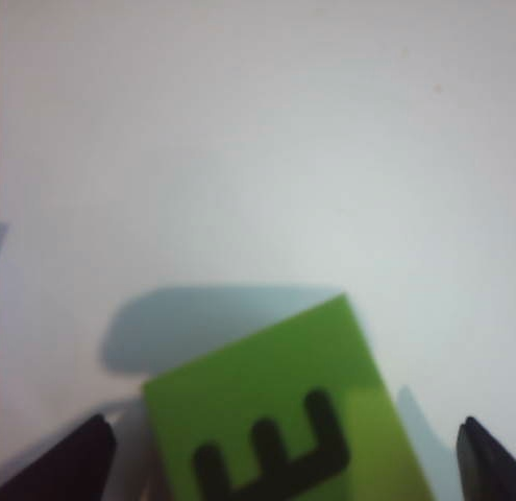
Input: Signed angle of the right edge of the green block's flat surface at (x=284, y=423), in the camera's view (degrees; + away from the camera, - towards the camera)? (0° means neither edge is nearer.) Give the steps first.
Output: Normal (right, down, forward): [0.03, -0.34, -0.94]
Result: 5
